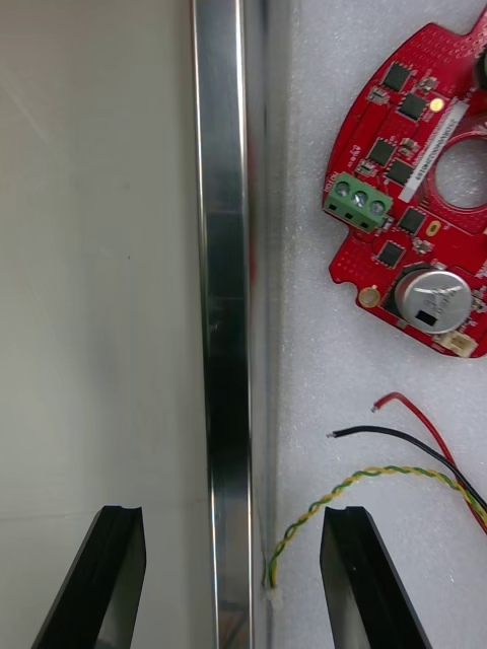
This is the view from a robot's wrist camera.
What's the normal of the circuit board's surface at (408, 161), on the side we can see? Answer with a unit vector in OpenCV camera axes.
[-0.16, 0.19, -0.97]
